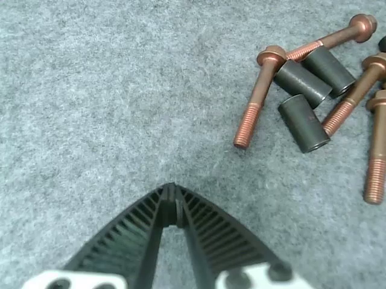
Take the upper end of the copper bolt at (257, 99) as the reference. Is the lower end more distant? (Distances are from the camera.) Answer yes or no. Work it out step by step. Ends: lower (239, 148); upper (276, 45)
Axis, upper to lower (right, down, forward): [-0.37, 0.88, -0.31]
Result: no
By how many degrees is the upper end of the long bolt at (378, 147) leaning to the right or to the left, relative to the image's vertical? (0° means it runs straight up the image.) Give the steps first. Ends: upper (381, 90); lower (374, 204)
Result: 3 degrees right
